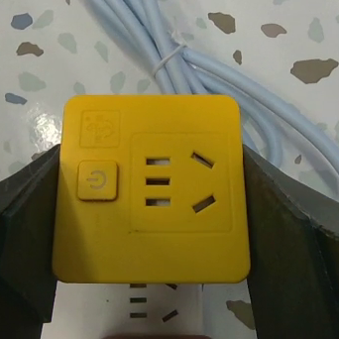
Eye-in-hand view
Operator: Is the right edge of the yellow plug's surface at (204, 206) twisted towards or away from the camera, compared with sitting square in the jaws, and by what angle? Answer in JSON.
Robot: {"direction": "away", "degrees": 1}
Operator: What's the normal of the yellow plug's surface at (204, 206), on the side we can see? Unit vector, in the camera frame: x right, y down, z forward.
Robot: [0.04, -0.18, -0.98]
